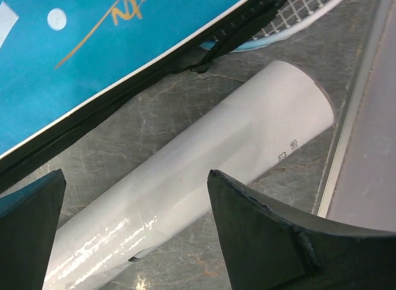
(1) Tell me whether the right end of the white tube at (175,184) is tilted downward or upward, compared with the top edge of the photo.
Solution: Up.
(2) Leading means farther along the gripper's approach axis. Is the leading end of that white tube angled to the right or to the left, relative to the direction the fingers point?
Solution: Right.
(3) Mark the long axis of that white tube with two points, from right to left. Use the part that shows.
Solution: (311,78) and (42,287)
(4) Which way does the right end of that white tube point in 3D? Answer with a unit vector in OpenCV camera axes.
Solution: (0.78, -0.62, 0.09)
